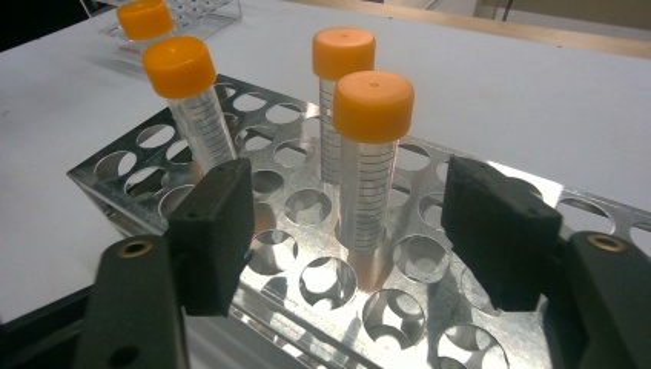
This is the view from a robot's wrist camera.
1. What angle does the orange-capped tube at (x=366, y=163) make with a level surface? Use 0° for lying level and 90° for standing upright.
87 deg.
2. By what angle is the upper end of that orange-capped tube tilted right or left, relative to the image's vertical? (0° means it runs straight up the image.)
Right by 6 deg.
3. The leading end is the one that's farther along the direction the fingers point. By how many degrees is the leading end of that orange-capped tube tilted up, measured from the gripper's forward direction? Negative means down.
-63
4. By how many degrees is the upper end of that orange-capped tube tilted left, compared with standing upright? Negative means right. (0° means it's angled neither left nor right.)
-2
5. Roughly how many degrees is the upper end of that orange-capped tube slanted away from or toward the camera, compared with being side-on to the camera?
Toward by 45 deg.
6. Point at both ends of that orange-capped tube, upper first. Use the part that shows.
(x=377, y=72) and (x=356, y=251)
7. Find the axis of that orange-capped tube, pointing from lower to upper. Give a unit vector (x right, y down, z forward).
(0.00, -0.70, -0.71)
